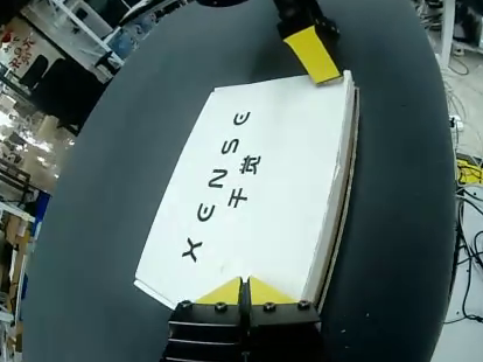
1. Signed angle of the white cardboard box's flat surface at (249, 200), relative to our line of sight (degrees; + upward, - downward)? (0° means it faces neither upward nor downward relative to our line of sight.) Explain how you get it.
Normal (right, down, forward): [-0.50, -0.45, -0.74]
Result: 26
